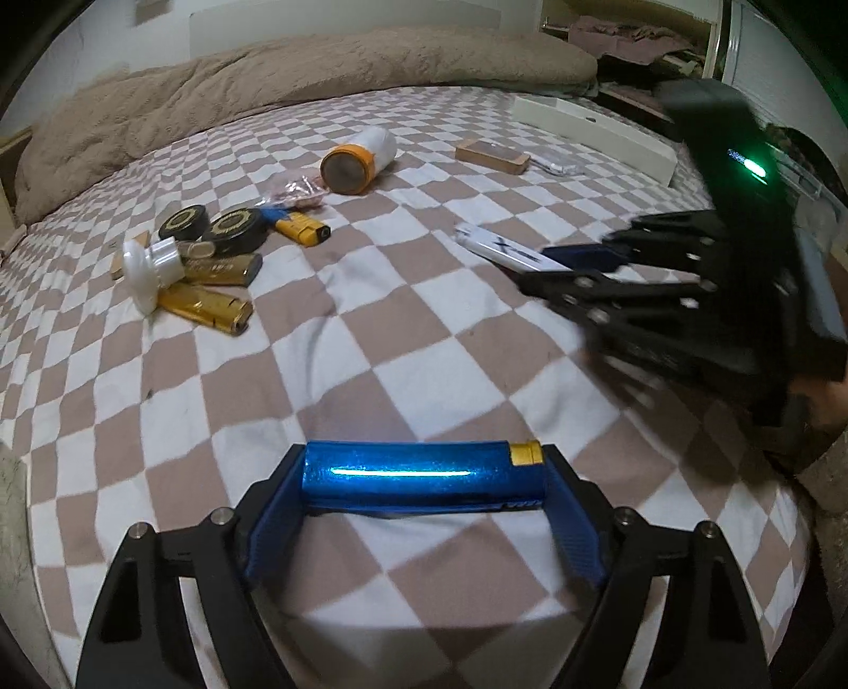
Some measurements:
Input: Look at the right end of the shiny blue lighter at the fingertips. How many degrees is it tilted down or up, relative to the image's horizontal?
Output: 1° up
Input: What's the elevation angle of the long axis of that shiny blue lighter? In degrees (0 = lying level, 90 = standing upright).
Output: 1°
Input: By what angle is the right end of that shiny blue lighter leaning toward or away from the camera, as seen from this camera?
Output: 2° away
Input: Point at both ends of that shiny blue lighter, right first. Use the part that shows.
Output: (544, 471) and (301, 477)
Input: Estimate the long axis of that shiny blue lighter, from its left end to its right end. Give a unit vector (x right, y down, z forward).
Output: [1.00, -0.01, 0.04]
